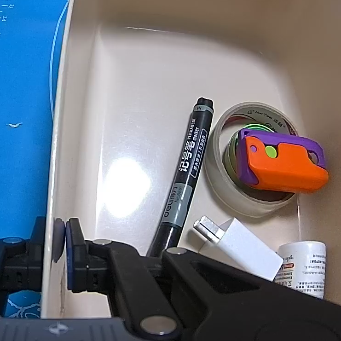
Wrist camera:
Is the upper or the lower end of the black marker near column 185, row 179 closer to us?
the lower end
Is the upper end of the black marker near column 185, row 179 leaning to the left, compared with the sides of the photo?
no
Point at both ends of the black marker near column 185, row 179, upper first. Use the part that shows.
column 206, row 98 and column 159, row 259
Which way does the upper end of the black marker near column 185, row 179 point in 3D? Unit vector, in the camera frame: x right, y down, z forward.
[0.27, -0.88, 0.38]
